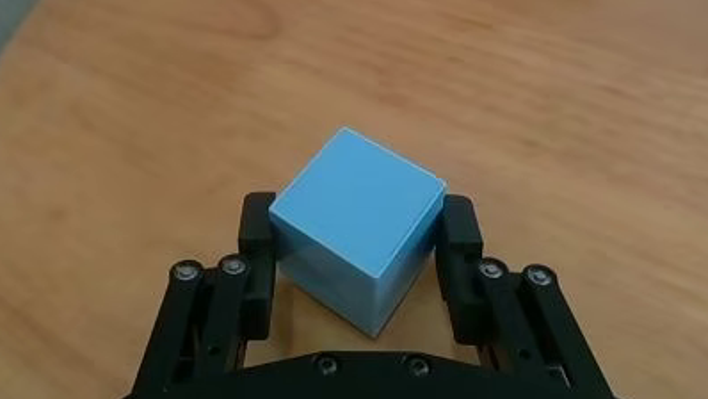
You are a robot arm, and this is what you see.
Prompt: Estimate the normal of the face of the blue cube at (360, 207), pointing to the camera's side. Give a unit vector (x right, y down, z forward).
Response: x=0.02, y=-0.54, z=-0.84

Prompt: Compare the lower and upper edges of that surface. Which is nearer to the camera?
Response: lower

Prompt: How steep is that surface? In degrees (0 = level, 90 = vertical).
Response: 9 deg

